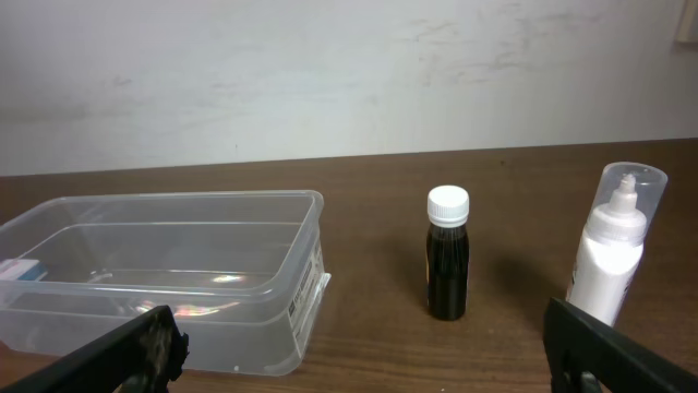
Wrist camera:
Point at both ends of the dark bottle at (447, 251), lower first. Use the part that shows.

(446, 319) and (447, 186)

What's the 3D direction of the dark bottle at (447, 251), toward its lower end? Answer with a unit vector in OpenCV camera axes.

[0.10, 0.91, 0.40]

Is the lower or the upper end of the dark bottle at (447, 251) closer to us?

the upper end

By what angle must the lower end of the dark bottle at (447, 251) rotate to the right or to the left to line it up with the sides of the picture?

turn it to the right by 1 deg

